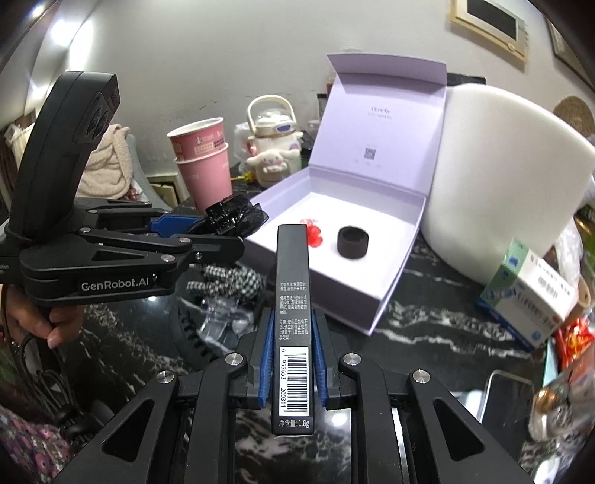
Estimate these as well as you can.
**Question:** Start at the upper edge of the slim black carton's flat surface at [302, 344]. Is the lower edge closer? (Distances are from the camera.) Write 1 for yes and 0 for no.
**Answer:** 1

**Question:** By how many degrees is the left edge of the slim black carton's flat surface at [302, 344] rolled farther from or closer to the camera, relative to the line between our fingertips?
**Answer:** Farther by 2°

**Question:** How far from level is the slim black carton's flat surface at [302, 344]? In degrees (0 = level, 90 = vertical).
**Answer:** 11°

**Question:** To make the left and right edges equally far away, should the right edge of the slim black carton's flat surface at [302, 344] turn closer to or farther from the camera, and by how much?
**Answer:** 0°

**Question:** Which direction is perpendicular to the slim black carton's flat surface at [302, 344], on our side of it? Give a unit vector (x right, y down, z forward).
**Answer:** [-0.02, -0.63, -0.77]

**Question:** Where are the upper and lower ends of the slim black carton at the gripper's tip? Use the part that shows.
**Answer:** [291, 223] and [294, 435]

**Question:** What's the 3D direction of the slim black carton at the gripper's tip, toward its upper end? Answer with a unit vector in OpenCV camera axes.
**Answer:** [-0.03, -0.77, 0.64]

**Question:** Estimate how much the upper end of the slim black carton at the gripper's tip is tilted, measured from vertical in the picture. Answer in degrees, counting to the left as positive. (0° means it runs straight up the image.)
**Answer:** 1

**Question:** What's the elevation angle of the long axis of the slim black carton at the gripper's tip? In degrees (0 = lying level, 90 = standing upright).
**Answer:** 10°

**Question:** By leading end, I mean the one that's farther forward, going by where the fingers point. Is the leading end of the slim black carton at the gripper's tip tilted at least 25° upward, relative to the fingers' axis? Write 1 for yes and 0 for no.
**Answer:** 1

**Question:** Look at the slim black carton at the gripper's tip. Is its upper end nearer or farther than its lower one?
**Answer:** Farther

